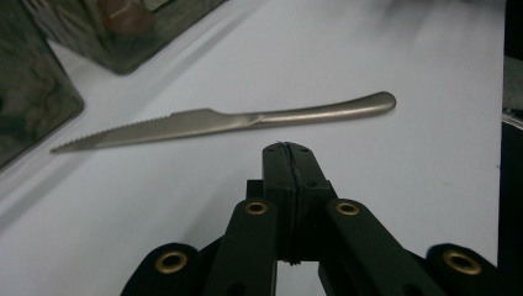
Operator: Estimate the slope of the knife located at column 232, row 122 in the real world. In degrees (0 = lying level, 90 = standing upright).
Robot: 1 degree.
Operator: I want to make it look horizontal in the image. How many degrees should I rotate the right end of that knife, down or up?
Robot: Turn it 6 degrees down.
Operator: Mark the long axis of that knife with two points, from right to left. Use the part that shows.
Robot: column 395, row 105 and column 49, row 141
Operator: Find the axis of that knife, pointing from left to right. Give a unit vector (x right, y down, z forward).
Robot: x=0.98, y=-0.12, z=0.16
